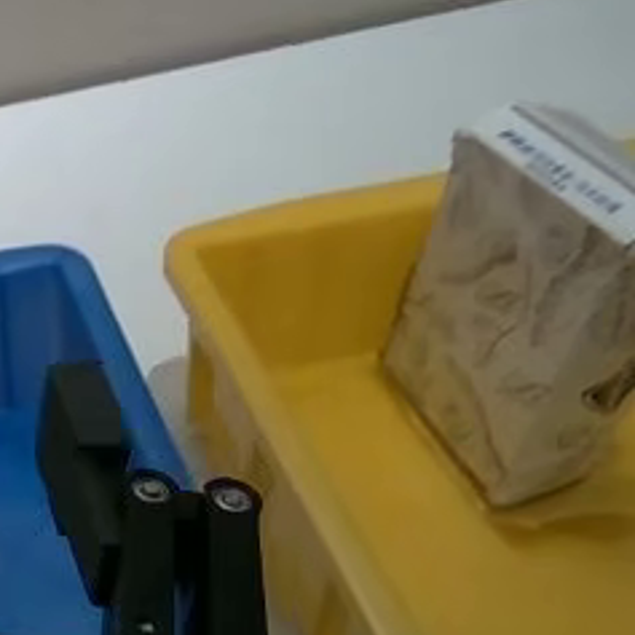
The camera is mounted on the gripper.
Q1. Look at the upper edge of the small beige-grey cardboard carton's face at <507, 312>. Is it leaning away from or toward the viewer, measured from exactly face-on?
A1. Toward.

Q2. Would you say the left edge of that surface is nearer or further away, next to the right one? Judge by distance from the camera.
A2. Further away.

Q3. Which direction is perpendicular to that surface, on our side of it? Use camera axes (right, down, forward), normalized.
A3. (-0.87, 0.21, -0.44)

